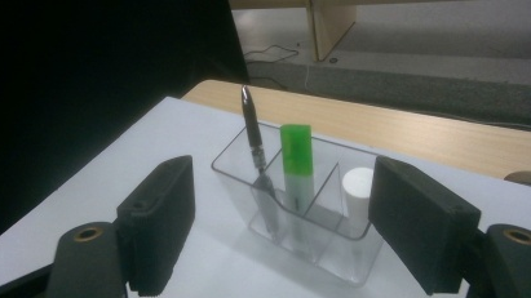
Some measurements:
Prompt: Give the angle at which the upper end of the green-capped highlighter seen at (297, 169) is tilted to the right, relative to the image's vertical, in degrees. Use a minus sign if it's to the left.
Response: -3

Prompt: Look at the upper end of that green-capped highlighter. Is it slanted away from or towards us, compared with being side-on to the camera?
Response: towards

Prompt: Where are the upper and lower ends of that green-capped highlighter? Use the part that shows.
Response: (295, 123) and (300, 214)

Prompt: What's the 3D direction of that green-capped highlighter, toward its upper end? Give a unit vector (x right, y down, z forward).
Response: (-0.09, -0.95, -0.29)

